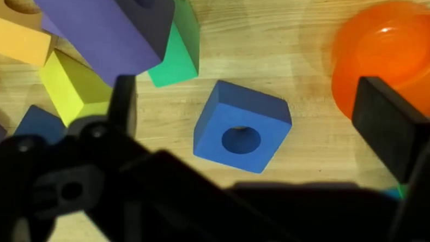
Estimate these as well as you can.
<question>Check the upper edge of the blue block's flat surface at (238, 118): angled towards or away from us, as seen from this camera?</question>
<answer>Towards</answer>
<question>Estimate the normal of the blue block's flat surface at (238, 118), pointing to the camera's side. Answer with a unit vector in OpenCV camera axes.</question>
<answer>(0.00, 0.68, -0.74)</answer>
